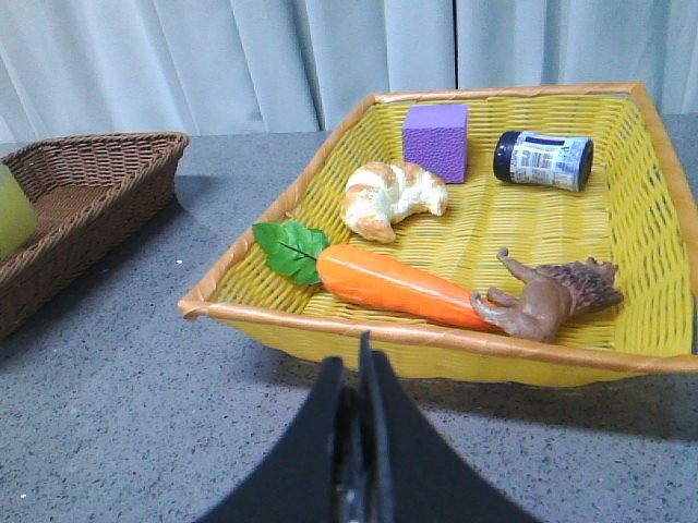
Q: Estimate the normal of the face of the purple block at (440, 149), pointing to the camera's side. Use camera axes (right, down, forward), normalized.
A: x=-0.17, y=0.59, z=-0.79
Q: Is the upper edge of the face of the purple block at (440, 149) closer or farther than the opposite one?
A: Closer
